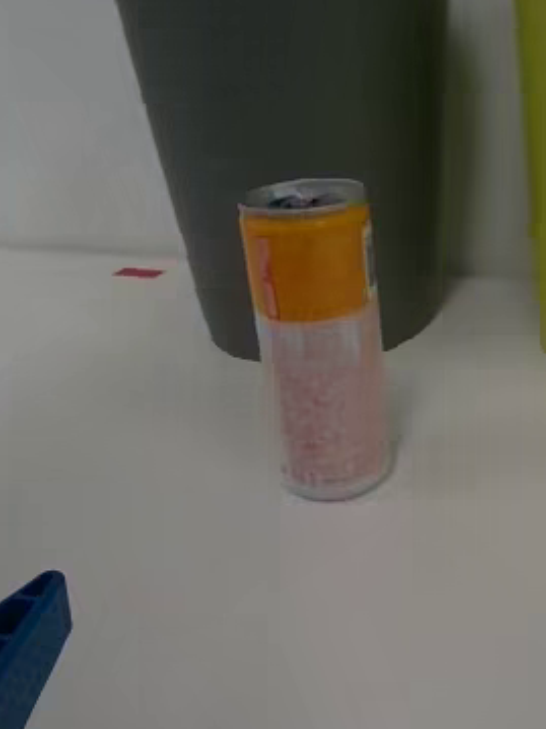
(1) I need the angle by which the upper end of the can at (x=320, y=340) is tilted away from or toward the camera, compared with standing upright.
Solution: 0 degrees.
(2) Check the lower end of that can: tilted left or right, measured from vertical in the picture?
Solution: Right.
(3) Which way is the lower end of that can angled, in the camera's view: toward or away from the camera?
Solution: Away from the camera.
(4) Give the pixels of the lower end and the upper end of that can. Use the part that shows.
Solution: (x=343, y=498) and (x=297, y=180)
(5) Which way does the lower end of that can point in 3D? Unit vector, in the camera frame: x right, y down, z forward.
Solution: [0.16, 0.90, 0.42]
